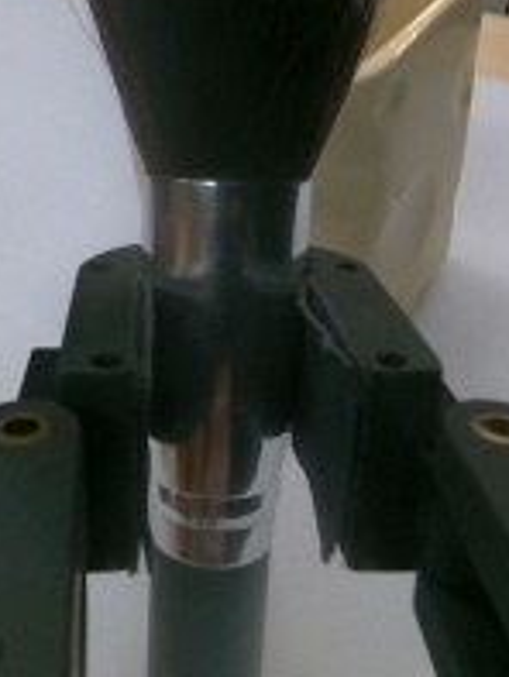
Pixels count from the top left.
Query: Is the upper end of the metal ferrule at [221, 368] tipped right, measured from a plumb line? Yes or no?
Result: yes
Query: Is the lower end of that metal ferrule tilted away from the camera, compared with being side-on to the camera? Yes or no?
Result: yes
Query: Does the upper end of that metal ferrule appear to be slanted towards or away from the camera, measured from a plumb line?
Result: away
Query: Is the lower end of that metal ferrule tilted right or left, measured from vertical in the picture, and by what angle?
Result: left by 1°
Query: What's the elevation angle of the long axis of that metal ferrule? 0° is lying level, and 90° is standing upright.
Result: 63°
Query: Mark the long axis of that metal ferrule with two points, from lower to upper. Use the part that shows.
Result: [216, 566] and [225, 181]
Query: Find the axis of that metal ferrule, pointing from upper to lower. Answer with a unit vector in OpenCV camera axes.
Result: x=-0.04, y=0.92, z=0.38
